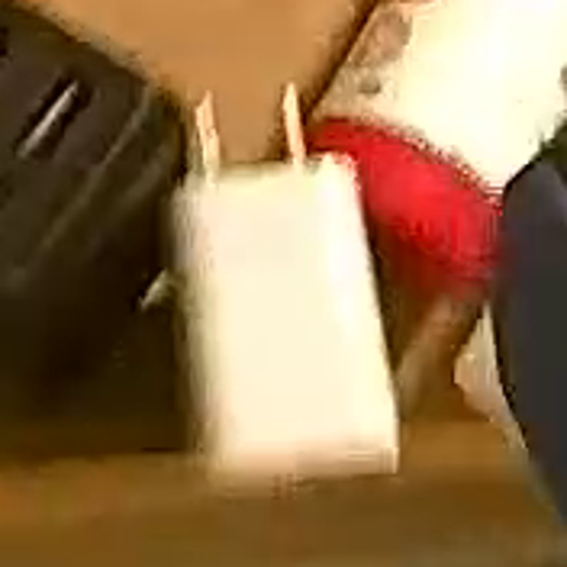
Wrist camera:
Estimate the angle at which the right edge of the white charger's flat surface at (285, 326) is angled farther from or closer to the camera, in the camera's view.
Farther by 6 degrees
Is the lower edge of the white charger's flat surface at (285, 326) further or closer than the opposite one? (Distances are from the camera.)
Closer
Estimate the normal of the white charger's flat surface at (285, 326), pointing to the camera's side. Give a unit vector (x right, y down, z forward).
[0.09, -0.43, -0.90]
